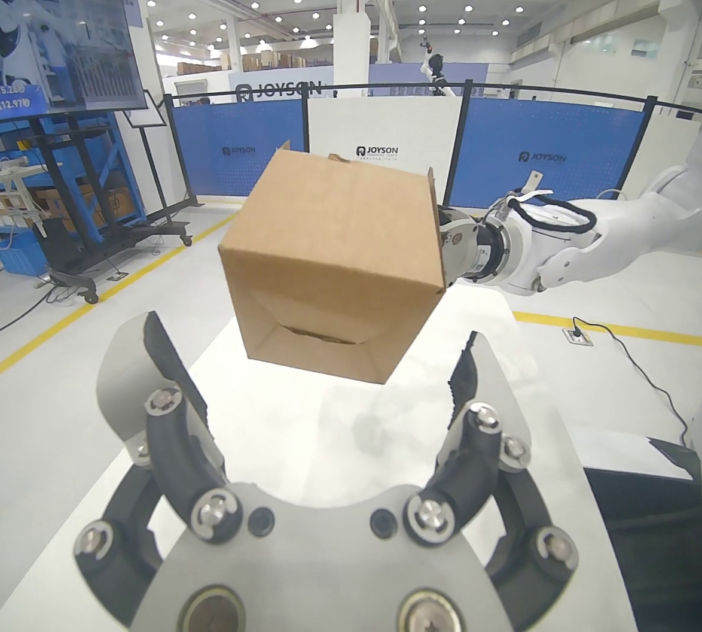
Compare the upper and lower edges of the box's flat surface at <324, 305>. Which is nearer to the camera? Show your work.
Normal (right, down, forward): (-0.11, 0.78, -0.61)
Result: The upper edge
